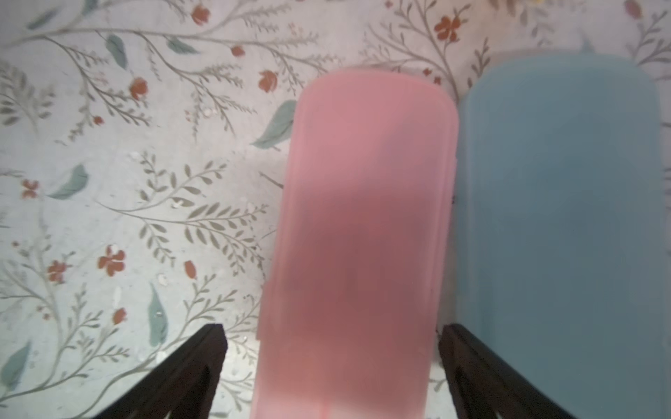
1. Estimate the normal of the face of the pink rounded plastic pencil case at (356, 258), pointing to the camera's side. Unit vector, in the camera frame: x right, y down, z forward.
[-0.11, -0.04, -0.99]
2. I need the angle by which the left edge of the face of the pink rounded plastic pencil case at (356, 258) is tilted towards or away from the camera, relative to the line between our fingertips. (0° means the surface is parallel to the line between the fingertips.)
Away by 7°.
